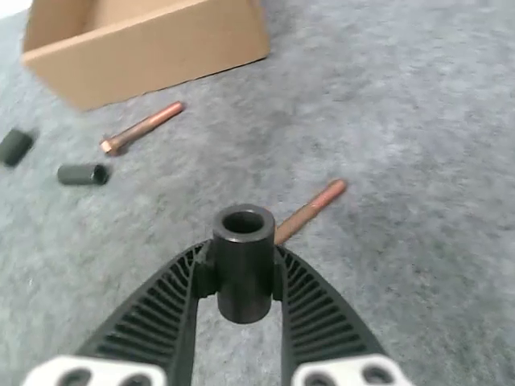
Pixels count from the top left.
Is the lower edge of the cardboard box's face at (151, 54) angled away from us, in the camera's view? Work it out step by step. Normal (right, down, forward): x=0.15, y=0.88, z=-0.45
Result: Yes.
